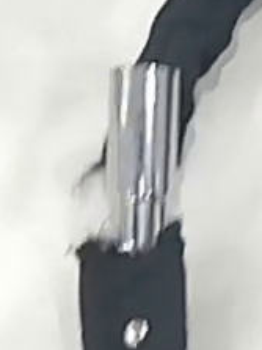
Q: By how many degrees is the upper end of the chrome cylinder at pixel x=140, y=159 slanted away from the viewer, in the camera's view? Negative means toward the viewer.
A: 4
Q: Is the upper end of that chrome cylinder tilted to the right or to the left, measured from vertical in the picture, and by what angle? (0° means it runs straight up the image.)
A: to the right by 3°
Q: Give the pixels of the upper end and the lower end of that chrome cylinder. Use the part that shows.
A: x=145, y=62 and x=135, y=253
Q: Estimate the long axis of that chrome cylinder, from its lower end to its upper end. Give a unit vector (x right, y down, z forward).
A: [0.06, -1.00, 0.06]
